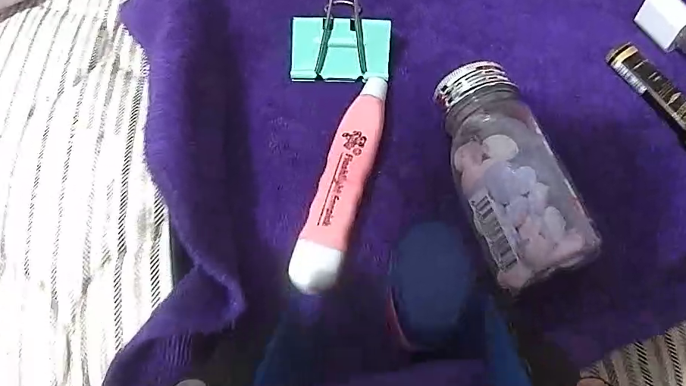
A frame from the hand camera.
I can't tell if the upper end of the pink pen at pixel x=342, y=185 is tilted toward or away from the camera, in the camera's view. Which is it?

Away

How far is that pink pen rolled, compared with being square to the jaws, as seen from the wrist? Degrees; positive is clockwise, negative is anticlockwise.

19

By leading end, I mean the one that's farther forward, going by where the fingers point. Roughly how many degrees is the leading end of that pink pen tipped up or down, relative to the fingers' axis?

44 deg up

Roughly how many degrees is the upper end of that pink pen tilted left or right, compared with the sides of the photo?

19 deg right

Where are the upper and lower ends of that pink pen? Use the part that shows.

x=379, y=77 and x=306, y=293

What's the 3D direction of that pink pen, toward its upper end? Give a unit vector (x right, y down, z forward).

[0.28, -0.85, 0.45]

